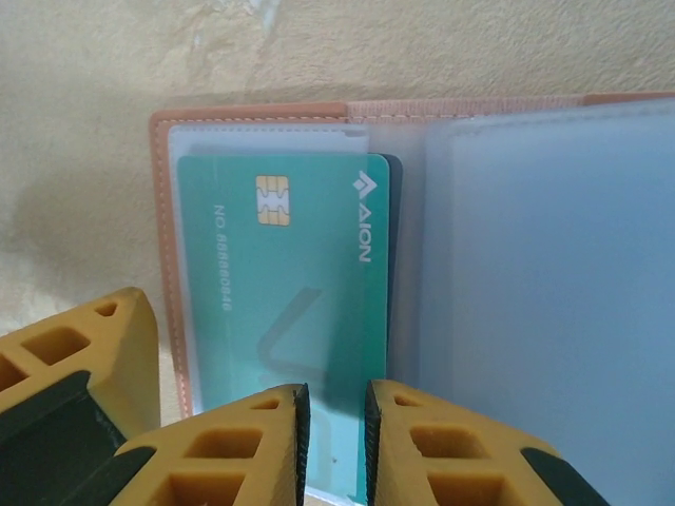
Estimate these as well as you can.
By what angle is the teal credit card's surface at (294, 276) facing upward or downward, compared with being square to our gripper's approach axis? Up by 11°
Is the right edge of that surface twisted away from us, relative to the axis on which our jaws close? No
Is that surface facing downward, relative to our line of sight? Yes
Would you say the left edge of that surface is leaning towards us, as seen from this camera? No
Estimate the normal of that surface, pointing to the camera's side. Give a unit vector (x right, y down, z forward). [-0.40, 0.25, -0.88]
